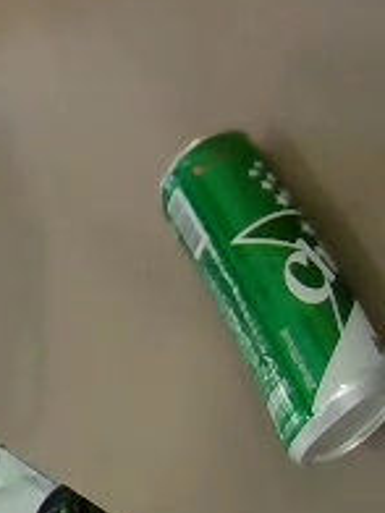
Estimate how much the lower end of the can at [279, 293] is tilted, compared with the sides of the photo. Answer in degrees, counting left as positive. -28
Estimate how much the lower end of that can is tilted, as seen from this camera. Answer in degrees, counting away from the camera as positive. -27
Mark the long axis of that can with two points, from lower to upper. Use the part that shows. [354, 447] and [191, 145]
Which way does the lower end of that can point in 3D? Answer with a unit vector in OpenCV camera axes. [0.43, 0.74, -0.51]
